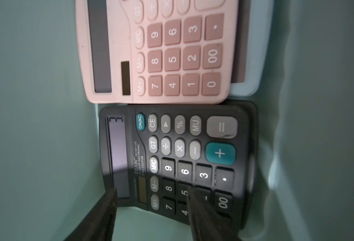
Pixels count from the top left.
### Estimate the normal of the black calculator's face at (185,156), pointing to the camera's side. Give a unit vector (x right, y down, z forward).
(-0.22, 0.19, -0.96)

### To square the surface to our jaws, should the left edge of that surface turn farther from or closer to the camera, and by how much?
turn it 22° closer to the camera

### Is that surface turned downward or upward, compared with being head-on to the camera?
down

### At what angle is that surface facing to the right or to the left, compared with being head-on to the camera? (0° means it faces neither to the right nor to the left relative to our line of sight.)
11° left

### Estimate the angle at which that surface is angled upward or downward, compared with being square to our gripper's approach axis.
15° up

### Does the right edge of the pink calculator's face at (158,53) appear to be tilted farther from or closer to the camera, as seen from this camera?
closer

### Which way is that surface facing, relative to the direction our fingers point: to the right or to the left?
left

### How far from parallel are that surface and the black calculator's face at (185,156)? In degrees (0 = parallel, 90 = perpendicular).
3°

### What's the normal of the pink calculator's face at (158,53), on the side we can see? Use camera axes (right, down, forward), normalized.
(-0.17, 0.21, -0.96)

